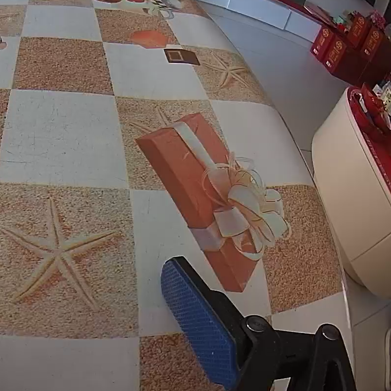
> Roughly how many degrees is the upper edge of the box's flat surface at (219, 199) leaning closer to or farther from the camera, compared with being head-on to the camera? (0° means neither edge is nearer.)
Farther by 34 deg.
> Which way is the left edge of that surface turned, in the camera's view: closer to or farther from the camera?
Closer.
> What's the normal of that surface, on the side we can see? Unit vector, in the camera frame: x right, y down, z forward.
(0.38, -0.52, -0.77)
